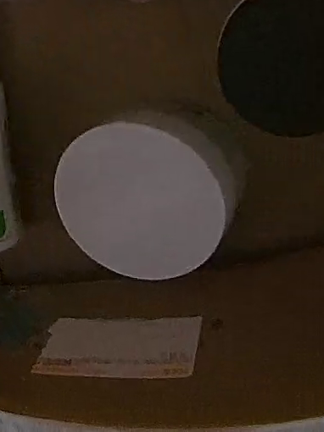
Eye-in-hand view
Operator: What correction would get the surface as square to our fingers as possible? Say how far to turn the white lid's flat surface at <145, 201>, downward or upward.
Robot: Turn it 20 degrees downward.
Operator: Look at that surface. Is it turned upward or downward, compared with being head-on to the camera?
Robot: Downward.
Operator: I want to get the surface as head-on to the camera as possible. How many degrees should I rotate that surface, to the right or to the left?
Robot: Turn it 21 degrees to the right.
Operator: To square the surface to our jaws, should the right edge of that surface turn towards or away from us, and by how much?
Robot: Turn it 15 degrees away from us.
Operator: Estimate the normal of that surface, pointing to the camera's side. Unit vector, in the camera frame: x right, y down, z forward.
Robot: x=-0.29, y=0.46, z=-0.84
